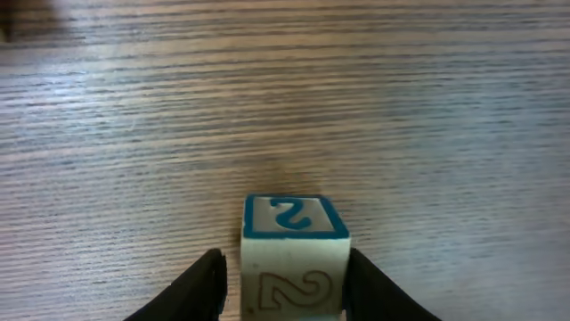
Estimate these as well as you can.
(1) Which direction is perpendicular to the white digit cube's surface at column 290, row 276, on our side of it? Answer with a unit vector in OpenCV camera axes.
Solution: x=0.08, y=0.22, z=-0.97
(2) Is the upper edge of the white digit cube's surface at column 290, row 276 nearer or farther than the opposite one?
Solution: Nearer.
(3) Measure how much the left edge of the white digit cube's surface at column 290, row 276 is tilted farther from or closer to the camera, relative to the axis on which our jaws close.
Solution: 5 deg closer.
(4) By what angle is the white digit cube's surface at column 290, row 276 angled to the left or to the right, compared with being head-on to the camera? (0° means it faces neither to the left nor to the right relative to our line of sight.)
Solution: 7 deg right.
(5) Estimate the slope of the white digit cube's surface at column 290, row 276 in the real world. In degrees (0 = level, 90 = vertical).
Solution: 3 deg.
